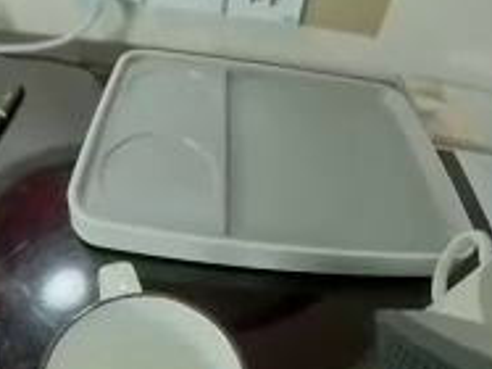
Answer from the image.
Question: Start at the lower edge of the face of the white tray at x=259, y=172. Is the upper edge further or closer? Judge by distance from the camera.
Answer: further

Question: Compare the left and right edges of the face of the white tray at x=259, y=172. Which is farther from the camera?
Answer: the right edge

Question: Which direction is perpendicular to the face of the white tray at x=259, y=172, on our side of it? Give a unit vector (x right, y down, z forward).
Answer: [0.24, -0.63, -0.74]

